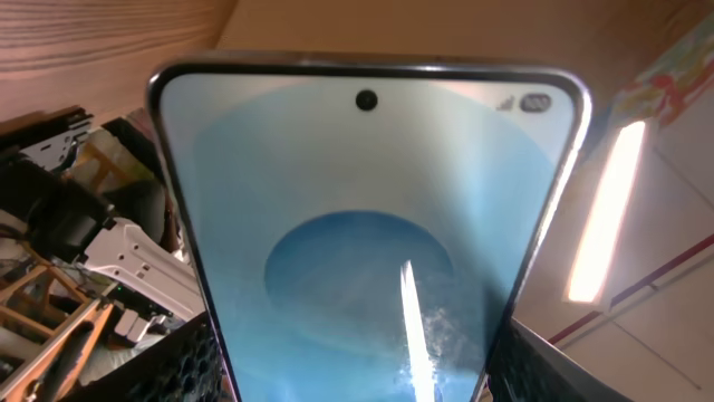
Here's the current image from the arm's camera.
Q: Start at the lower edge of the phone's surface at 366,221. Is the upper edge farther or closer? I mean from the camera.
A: closer
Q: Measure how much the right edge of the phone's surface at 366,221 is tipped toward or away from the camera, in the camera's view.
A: 0 degrees
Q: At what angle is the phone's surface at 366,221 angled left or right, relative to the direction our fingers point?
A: 1 degree left
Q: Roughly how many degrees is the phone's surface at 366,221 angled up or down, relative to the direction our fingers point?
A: 2 degrees down
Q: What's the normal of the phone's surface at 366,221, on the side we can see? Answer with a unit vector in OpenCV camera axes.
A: x=-0.02, y=0.46, z=-0.89
